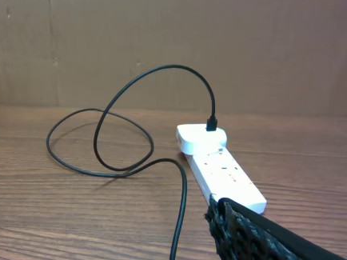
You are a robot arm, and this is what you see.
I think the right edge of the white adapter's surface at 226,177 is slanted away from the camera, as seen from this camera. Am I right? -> Yep
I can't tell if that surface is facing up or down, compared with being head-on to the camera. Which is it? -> Up
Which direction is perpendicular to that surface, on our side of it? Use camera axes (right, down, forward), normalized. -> (0.09, -0.88, -0.47)
